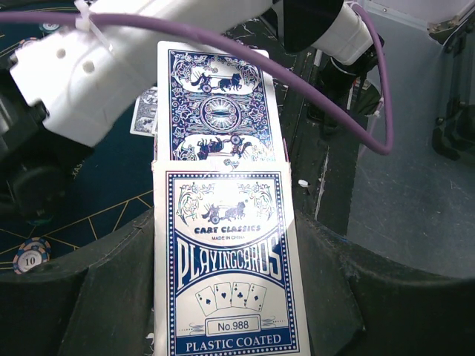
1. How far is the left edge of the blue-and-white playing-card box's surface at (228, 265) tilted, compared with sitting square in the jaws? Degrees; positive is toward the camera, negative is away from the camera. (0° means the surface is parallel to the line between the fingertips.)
10
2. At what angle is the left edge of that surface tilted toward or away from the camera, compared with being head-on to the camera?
9 deg toward.
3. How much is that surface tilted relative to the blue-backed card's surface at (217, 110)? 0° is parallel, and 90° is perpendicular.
3 deg.
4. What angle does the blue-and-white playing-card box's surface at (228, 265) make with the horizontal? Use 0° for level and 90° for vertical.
4 deg.
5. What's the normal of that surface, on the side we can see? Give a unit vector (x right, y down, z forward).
[0.19, -0.29, -0.94]
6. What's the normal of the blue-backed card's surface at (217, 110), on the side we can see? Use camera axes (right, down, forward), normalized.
[0.22, -0.34, -0.91]
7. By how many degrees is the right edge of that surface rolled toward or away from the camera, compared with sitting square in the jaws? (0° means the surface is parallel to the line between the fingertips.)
11 deg away.
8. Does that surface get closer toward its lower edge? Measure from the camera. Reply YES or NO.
YES
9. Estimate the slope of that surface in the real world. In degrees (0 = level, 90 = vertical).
3 deg.
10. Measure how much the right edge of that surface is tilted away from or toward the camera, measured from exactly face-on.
11 deg away.
